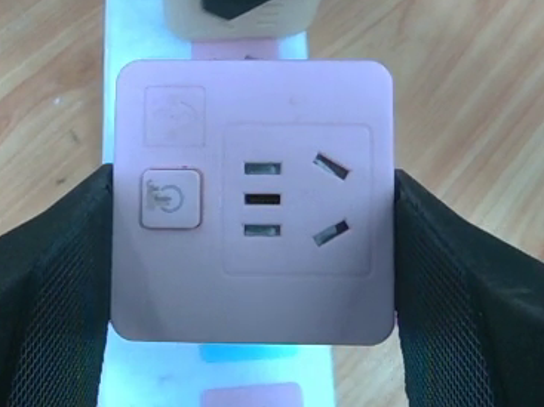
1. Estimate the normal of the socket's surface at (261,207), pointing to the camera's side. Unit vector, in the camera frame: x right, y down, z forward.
x=0.02, y=-0.10, z=-0.99
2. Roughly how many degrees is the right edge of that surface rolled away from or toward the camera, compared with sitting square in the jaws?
0°
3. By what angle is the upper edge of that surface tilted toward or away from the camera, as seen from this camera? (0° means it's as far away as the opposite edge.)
Away by 5°
